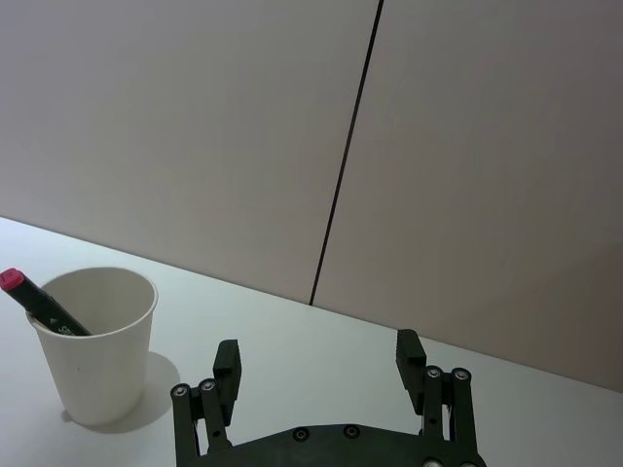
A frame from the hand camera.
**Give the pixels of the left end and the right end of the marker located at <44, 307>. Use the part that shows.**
<3, 271> and <83, 341>

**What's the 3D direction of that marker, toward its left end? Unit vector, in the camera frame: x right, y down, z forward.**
[-0.19, -0.71, -0.68]

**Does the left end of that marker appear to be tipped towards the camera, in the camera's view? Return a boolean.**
true

